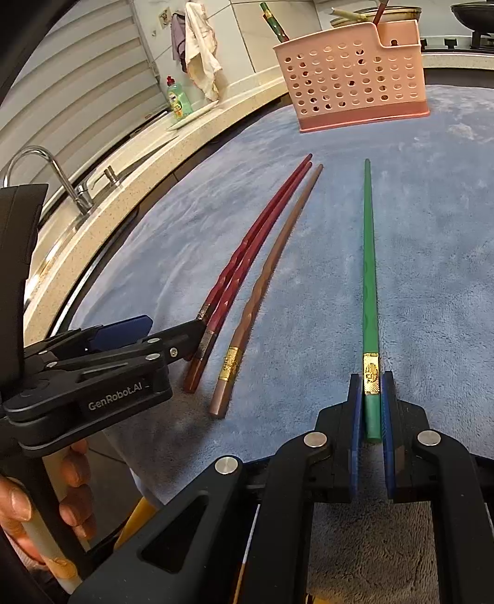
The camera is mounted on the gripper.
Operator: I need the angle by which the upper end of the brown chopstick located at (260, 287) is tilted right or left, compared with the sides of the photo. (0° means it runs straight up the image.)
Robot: 23° right
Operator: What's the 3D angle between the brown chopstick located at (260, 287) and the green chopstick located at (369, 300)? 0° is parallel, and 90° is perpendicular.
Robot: 8°
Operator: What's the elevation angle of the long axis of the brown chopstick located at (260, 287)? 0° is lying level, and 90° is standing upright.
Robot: 1°
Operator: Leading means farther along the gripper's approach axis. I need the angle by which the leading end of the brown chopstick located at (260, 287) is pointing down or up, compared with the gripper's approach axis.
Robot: 41° up
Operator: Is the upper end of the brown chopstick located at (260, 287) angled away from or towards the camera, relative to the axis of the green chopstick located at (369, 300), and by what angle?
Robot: 5° towards the camera
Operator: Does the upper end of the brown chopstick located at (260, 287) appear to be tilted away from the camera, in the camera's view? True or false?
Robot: true
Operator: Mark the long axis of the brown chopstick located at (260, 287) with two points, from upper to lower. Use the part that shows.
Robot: (322, 164) and (215, 417)
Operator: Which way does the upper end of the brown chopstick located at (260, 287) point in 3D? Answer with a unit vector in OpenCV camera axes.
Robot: (0.35, -0.80, 0.49)
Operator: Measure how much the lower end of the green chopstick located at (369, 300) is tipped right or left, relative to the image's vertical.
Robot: 1° right
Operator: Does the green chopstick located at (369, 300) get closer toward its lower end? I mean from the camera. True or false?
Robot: true
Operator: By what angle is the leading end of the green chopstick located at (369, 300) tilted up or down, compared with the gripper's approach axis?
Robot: 40° up
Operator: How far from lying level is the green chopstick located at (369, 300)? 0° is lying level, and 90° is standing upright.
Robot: 1°
